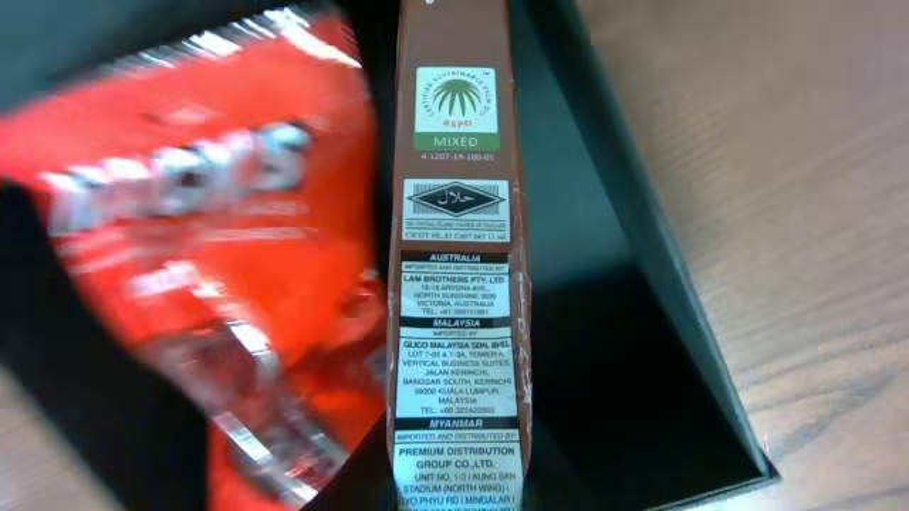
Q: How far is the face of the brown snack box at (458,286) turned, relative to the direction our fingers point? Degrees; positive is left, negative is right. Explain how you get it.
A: Normal (right, down, forward): [-0.02, -0.33, -0.94]
Fingers: [0.01, -0.44, 0.90]
Result: 1
